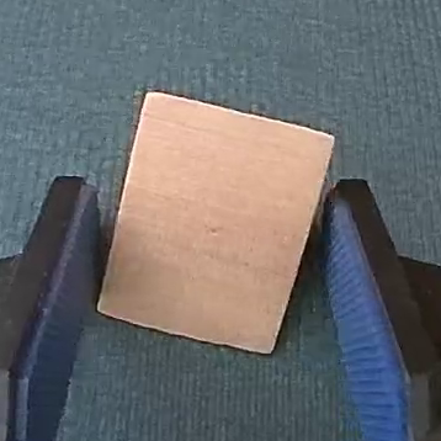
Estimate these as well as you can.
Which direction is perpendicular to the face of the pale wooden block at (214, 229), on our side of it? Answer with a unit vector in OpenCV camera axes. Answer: x=-0.10, y=0.26, z=-0.96
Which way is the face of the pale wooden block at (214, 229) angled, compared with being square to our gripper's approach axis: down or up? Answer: up
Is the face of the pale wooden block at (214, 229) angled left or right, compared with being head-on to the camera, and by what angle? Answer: 7 degrees left
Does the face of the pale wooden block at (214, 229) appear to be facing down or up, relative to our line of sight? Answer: down
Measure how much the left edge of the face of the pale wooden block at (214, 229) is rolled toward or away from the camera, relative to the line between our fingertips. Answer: 7 degrees away from the camera
